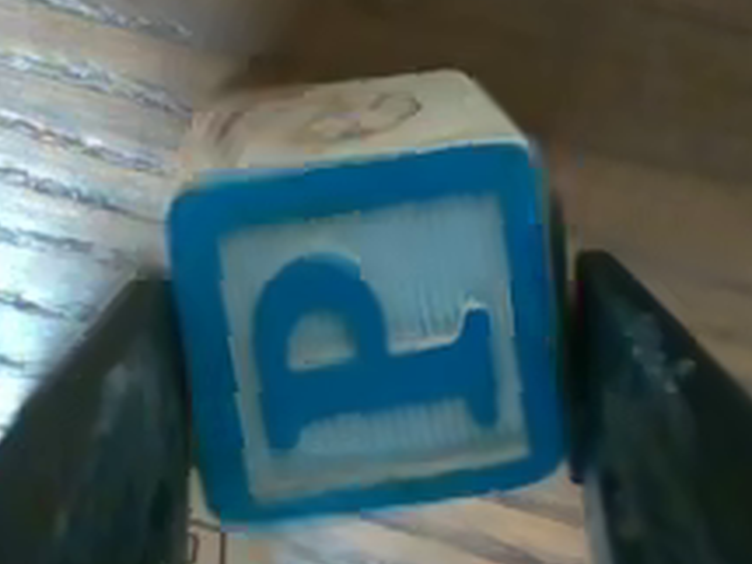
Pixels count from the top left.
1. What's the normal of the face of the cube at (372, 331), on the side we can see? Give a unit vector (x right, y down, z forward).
(0.05, 0.29, -0.96)
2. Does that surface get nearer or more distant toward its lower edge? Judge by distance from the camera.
More distant
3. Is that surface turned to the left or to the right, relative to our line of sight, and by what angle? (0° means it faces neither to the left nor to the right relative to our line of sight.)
To the right by 3°
